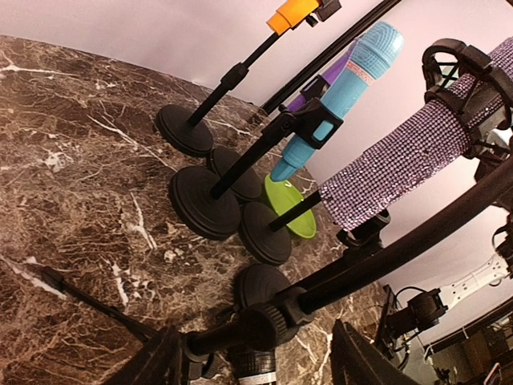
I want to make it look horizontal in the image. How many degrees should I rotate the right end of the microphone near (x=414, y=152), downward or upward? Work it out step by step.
Ends: right (x=495, y=87); left (x=329, y=212)
Result: Turn it downward by 37°
